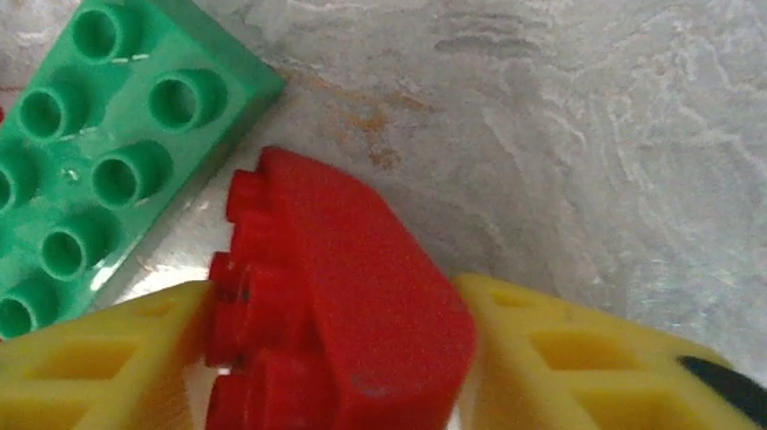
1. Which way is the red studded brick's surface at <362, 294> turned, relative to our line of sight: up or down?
up
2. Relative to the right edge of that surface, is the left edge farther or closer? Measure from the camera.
closer
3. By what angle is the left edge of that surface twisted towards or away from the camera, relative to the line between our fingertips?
towards by 14°
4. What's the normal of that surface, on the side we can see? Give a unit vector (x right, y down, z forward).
[0.27, -0.83, -0.49]
